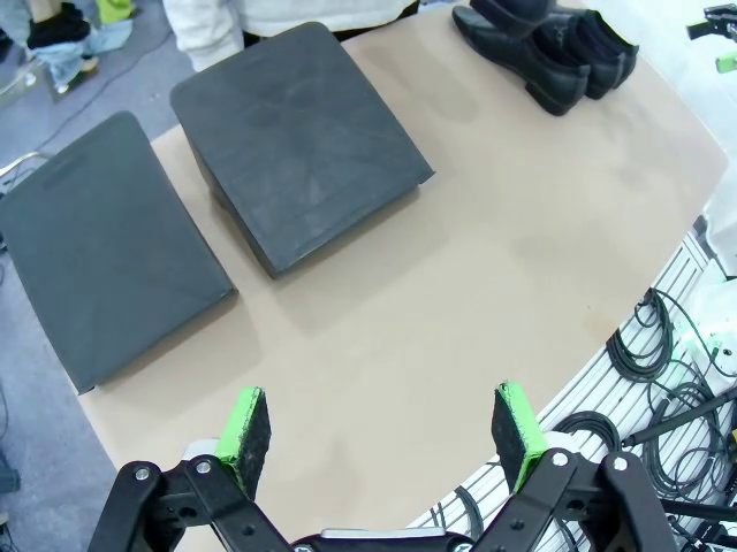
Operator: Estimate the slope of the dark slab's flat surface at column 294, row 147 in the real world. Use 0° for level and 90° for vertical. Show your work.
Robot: Normal (right, down, forward): x=0.24, y=-0.08, z=-0.97
Up: x=0.09, y=-0.29, z=-0.95
Result: 15°
